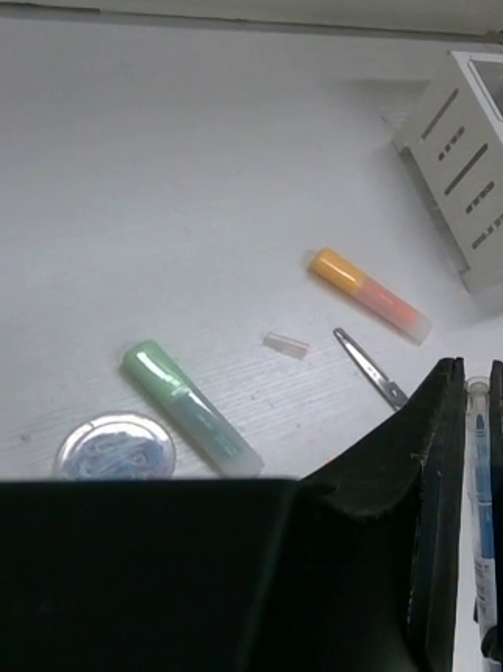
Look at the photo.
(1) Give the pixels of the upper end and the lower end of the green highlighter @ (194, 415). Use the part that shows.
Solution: (132, 348) and (253, 478)
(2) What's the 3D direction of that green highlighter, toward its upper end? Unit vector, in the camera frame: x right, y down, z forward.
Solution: [-0.64, -0.76, 0.11]
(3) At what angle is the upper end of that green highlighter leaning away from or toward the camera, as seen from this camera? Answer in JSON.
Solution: {"direction": "away", "degrees": 4}
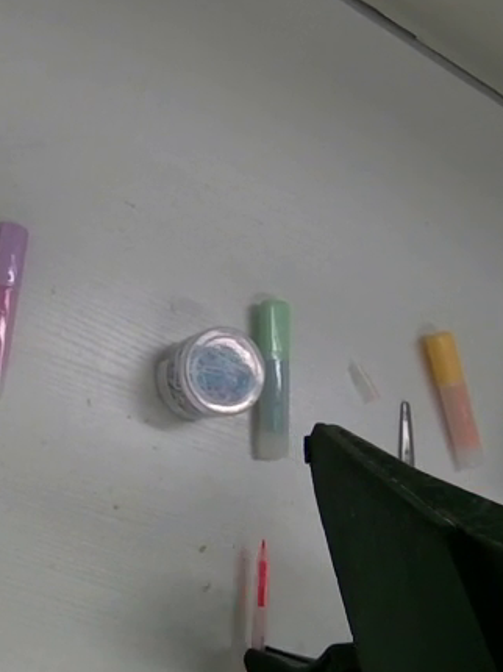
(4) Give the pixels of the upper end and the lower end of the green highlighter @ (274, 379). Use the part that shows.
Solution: (275, 299) and (274, 460)
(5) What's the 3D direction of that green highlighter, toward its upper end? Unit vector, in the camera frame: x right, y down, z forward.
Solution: [0.01, -0.99, 0.12]
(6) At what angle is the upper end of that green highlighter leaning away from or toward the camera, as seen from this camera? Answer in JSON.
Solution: {"direction": "away", "degrees": 3}
